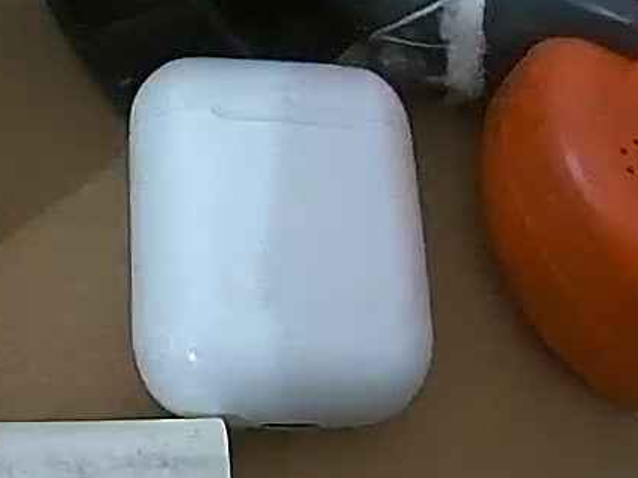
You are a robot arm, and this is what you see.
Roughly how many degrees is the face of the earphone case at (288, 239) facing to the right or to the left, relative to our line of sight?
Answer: 11° to the right
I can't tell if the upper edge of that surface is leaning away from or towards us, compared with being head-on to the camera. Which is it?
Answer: Away from us
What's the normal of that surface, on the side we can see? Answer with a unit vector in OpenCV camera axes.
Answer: x=0.20, y=-0.36, z=-0.91
